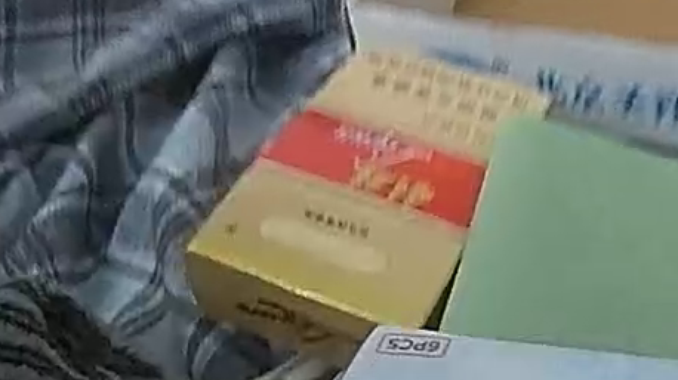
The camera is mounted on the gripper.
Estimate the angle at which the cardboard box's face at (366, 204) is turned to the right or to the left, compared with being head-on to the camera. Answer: 1° to the left
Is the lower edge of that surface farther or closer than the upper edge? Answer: closer
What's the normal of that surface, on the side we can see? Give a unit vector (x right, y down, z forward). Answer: (-0.04, -0.74, -0.67)
